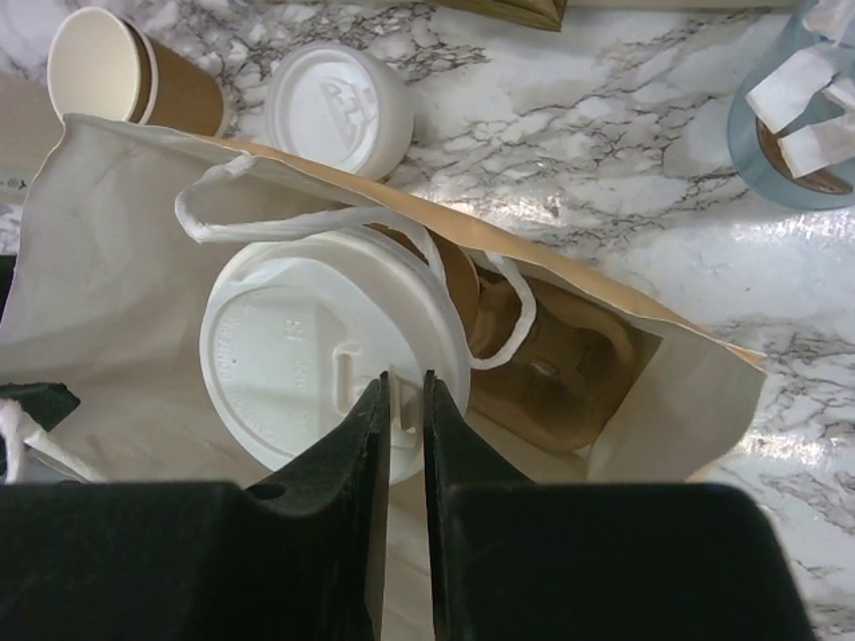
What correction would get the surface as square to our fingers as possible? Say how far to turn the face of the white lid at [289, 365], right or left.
Turn it right by 21°
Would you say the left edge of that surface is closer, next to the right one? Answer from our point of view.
No
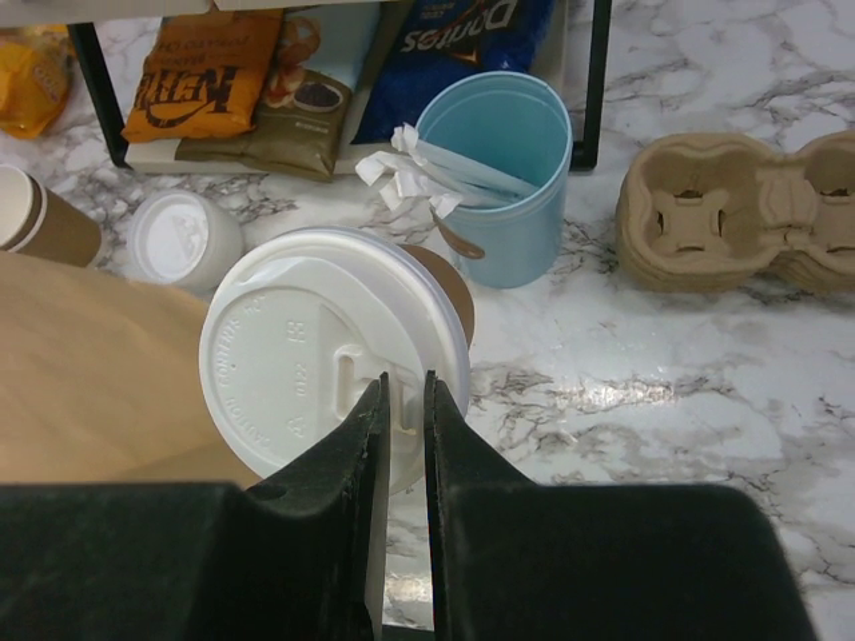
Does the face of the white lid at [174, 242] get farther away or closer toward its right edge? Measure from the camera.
Closer
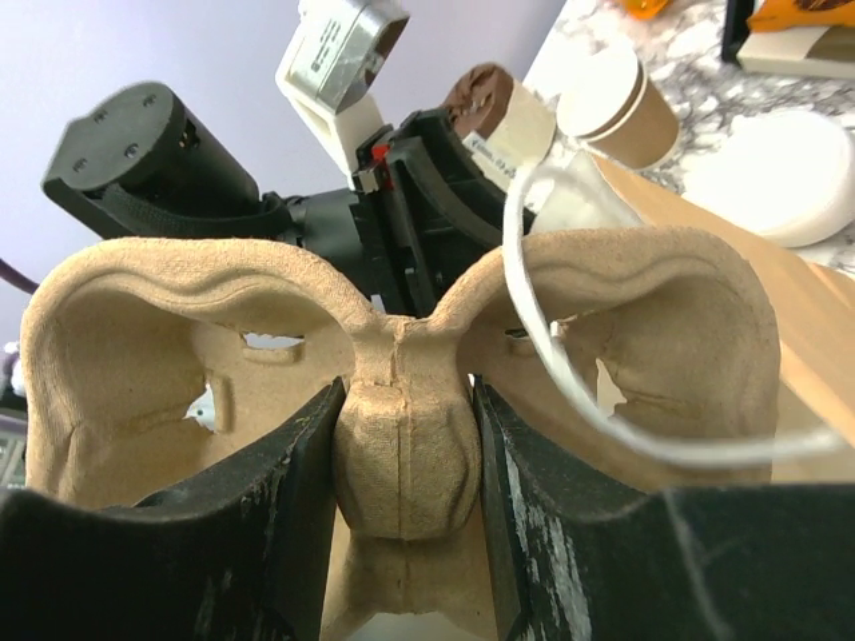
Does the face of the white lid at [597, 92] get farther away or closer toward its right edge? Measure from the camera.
Closer
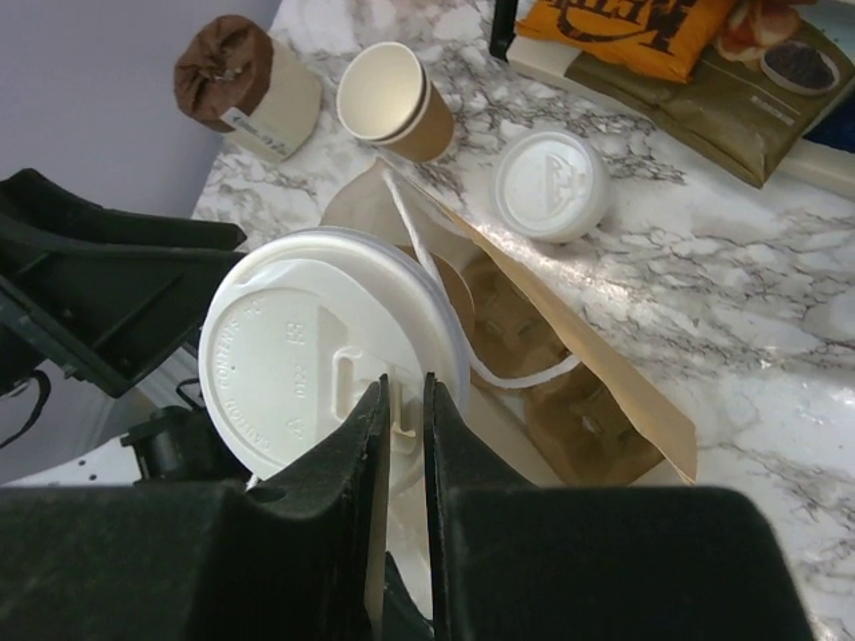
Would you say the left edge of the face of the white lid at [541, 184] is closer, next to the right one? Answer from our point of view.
No
